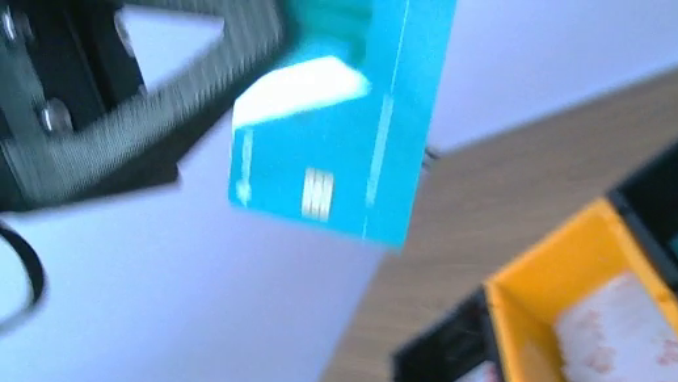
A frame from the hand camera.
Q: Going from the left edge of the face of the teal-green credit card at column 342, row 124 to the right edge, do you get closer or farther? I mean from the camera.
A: Closer.
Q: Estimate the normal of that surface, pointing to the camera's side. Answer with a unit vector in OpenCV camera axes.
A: (-0.26, 0.12, -0.96)
